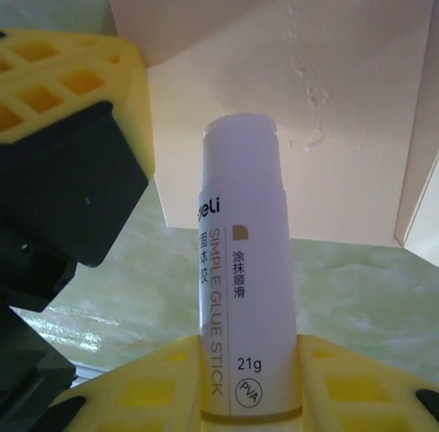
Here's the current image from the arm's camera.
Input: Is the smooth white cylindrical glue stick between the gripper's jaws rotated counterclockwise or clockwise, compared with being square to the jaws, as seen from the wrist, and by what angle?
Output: 0°
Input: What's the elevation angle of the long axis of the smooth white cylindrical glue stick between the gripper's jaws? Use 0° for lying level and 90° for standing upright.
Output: 59°
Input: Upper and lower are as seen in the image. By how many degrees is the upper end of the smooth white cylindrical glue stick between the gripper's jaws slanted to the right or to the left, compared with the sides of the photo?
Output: 1° left
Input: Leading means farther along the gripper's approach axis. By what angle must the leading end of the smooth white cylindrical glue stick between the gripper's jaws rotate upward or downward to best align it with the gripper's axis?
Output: Turn it 48° down
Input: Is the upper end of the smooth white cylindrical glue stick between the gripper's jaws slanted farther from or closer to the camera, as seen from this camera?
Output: Farther
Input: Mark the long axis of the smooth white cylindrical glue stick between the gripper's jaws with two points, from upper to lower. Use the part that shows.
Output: column 243, row 115 and column 250, row 421
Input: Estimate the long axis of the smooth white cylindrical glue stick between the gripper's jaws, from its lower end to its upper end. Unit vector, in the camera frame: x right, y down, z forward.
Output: x=0.00, y=-0.95, z=0.30
